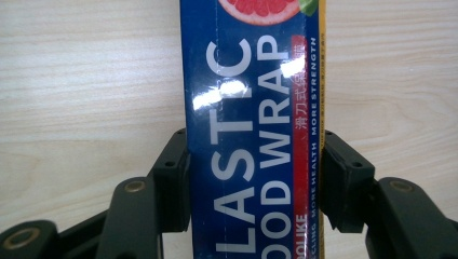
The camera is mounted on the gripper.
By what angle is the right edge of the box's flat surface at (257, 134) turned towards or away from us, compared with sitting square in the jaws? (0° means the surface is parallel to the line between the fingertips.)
towards us by 4 degrees

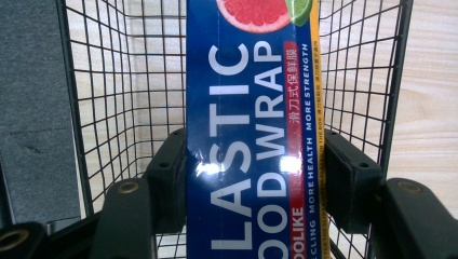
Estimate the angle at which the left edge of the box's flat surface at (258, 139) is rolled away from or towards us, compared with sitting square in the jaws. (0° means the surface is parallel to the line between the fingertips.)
away from us by 1 degree

